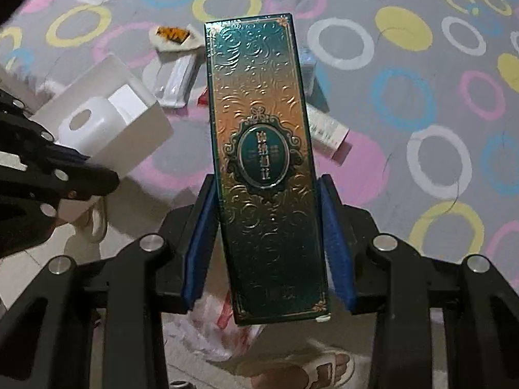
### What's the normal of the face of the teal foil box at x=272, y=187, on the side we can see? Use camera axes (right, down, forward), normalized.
(-0.05, 0.03, -1.00)

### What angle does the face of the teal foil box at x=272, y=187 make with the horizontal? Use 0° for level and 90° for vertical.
20°.

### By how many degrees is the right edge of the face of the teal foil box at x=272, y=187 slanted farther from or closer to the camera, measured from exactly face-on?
0°.

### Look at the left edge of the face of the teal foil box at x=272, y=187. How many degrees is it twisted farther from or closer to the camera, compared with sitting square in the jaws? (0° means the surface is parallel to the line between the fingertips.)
Farther by 1°.

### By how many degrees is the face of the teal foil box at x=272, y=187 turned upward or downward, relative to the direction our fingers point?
Up by 29°.

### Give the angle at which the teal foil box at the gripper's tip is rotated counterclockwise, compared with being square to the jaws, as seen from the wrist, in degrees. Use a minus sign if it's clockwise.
9

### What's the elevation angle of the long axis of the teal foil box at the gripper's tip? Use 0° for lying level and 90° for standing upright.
17°.

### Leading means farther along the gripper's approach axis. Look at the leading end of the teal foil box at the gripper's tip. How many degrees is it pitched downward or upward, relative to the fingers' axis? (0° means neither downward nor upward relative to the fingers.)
Up by 61°.

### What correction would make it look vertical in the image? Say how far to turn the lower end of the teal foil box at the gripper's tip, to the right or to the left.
Turn it left by 8°.

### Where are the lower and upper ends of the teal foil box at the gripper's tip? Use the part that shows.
x=286, y=322 and x=245, y=17

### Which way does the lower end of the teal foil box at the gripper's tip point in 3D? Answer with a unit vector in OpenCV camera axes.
(0.13, 0.99, 0.02)

